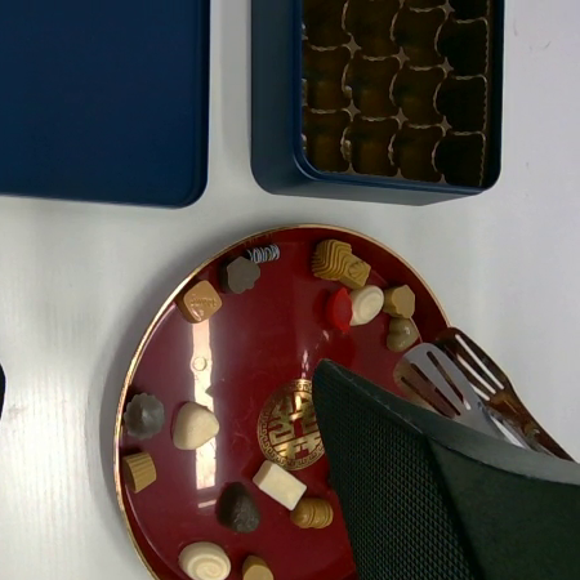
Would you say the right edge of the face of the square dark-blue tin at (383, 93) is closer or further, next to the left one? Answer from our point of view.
further
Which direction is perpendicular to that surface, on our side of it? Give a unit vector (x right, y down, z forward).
[0.56, 0.02, -0.83]
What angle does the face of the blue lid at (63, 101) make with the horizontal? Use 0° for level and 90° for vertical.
0°
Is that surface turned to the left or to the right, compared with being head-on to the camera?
right
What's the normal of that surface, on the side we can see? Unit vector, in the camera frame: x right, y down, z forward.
[0.55, -0.01, -0.84]
